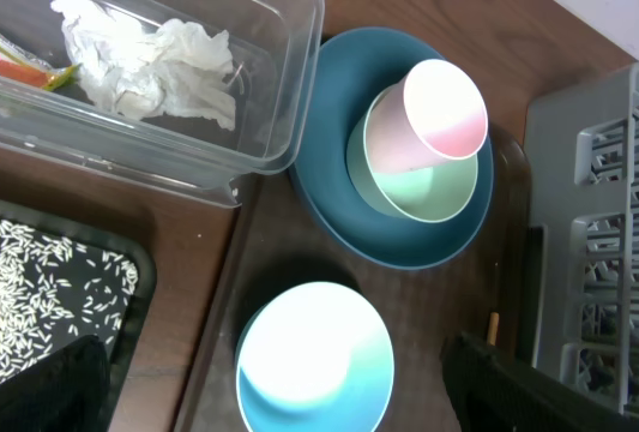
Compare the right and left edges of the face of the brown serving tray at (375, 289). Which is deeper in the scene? right
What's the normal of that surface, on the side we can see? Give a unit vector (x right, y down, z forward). x=0.47, y=-0.14, z=-0.87
